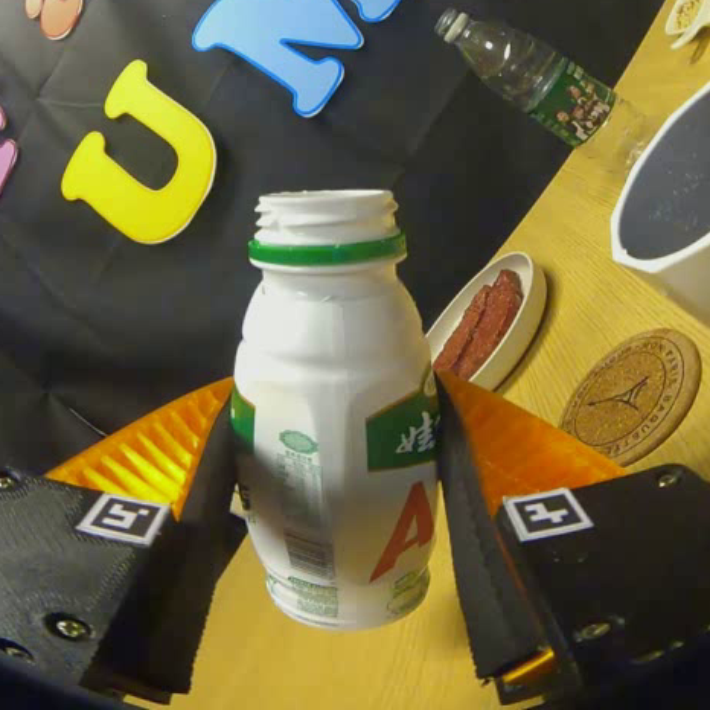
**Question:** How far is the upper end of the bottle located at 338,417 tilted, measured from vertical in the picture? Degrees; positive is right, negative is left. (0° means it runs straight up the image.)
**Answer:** -6

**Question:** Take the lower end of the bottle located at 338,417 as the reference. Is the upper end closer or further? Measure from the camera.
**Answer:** closer

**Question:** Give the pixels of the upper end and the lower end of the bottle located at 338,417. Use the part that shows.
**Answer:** 317,190 and 363,630

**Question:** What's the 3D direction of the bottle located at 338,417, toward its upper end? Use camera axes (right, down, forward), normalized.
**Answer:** [-0.07, -0.96, -0.27]

